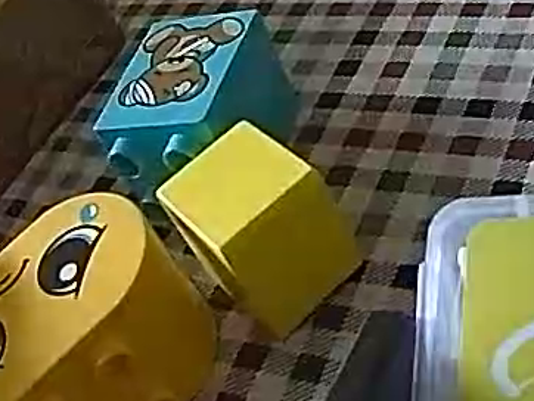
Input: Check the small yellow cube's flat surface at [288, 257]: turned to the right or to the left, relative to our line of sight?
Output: To the right
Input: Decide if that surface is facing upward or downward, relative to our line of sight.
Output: Downward
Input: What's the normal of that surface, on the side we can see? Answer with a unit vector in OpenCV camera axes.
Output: [0.52, 0.40, -0.75]
